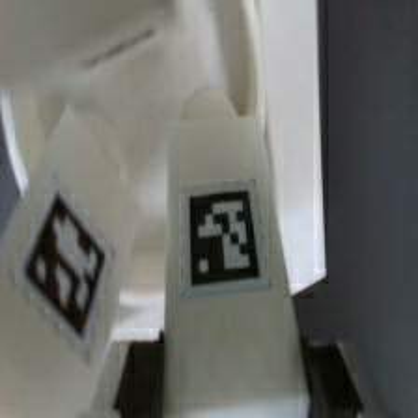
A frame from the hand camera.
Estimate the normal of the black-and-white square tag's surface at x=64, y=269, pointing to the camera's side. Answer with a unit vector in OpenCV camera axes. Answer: [0.84, -0.33, -0.43]
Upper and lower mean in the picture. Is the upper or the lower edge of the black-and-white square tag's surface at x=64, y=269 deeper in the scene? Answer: upper
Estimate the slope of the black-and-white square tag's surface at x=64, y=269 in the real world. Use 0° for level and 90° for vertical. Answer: 70 degrees
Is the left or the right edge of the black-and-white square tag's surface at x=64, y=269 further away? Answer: right
